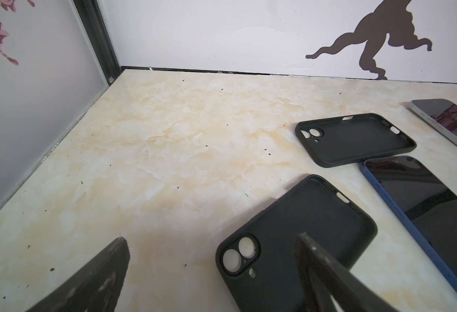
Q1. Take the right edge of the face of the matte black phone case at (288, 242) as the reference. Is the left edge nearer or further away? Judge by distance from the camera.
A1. nearer

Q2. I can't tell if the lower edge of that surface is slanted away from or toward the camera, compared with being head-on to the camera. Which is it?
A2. toward

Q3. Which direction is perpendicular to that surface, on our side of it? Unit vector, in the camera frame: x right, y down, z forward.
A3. [0.08, -0.65, -0.76]

